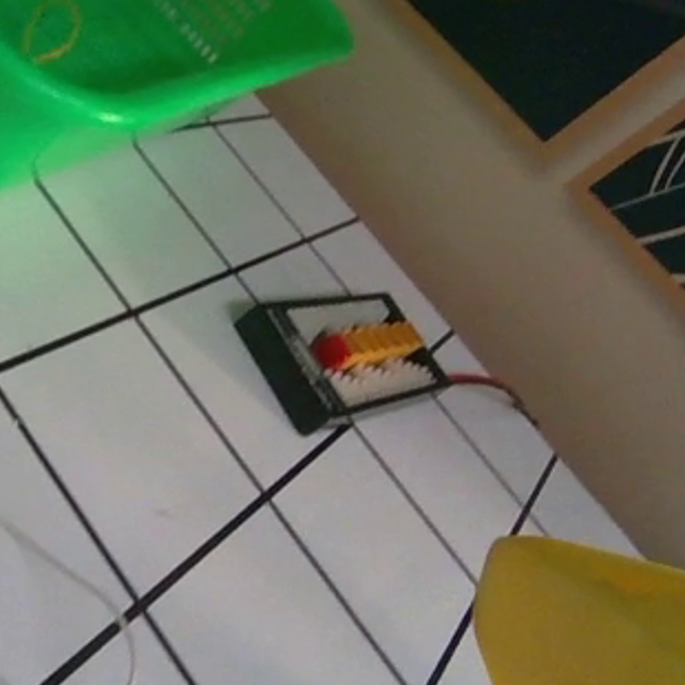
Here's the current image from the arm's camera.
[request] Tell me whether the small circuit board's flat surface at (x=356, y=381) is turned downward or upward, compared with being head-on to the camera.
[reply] Up.
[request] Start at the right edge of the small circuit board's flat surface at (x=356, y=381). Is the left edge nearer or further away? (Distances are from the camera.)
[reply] Nearer.
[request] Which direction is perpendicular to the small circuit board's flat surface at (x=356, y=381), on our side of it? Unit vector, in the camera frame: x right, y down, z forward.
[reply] [0.72, -0.54, -0.43]
